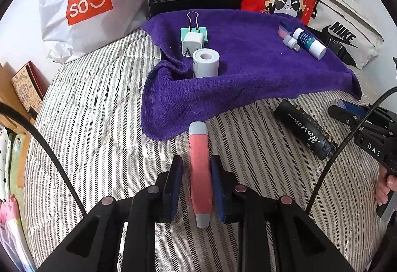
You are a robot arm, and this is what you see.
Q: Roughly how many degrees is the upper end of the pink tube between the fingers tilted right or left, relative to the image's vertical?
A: 3 degrees left.
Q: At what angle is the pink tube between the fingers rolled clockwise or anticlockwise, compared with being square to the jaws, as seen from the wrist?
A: 3 degrees anticlockwise.
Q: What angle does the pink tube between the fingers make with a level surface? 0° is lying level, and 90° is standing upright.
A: 5 degrees.
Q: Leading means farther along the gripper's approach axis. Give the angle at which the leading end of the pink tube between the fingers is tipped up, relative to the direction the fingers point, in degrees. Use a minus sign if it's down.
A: 47
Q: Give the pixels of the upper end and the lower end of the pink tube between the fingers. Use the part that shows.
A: (197, 121) and (202, 227)
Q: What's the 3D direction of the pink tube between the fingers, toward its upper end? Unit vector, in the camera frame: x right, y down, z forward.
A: x=-0.05, y=-0.93, z=0.37
